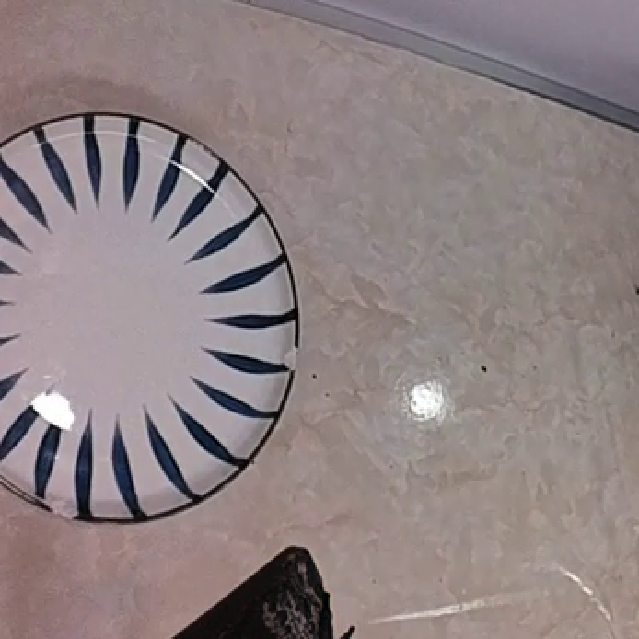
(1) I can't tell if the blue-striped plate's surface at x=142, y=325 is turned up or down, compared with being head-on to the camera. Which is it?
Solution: up
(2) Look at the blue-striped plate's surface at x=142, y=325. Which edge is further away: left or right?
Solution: right
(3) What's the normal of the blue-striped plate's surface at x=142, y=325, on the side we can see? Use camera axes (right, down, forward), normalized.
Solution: [0.40, -0.21, -0.89]
